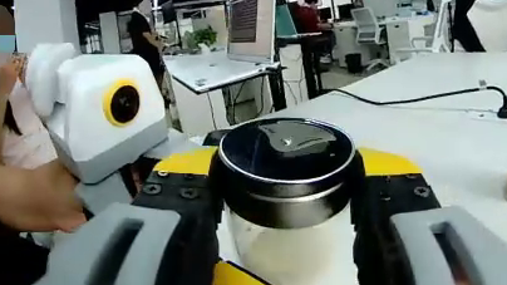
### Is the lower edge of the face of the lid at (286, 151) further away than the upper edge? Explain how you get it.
Normal (right, down, forward): x=-0.04, y=-0.77, z=-0.64
Result: No

